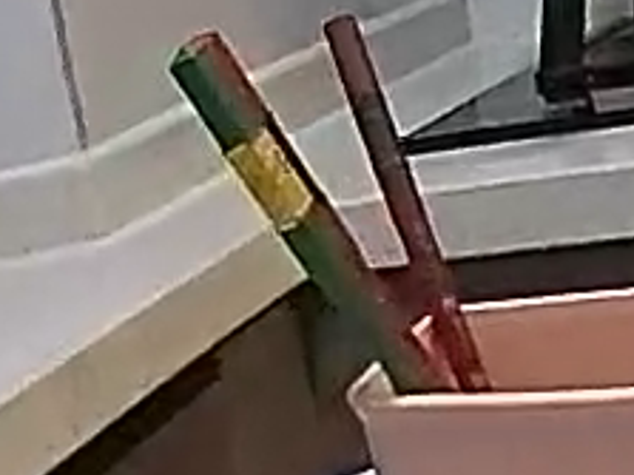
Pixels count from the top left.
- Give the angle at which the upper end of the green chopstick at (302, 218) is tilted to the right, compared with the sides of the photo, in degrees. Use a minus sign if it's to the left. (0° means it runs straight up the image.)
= -34
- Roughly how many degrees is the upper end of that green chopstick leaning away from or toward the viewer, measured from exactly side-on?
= 19 degrees toward.
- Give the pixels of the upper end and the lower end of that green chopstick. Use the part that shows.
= (188, 41) and (421, 393)
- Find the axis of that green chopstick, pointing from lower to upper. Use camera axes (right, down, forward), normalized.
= (-0.54, -0.77, -0.33)
